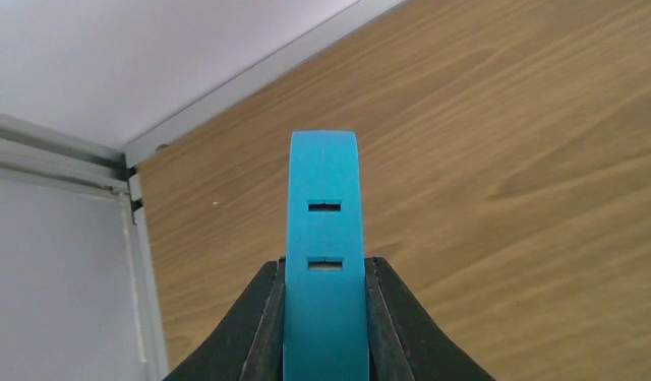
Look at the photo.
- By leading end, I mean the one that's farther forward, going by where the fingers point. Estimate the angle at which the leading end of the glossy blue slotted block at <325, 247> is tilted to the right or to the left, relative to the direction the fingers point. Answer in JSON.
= {"direction": "left", "degrees": 1}
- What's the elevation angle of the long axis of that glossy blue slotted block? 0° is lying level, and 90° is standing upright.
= 9 deg
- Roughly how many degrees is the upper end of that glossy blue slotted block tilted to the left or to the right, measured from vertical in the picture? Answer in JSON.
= {"direction": "left", "degrees": 1}
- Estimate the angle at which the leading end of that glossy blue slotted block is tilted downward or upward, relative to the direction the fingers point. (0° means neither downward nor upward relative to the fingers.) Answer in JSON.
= {"direction": "up", "degrees": 36}
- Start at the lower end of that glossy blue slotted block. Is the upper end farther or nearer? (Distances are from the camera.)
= farther
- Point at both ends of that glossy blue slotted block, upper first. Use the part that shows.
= <322, 131> and <328, 380>
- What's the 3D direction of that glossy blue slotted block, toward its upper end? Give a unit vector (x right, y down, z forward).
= [-0.02, -0.93, 0.37]
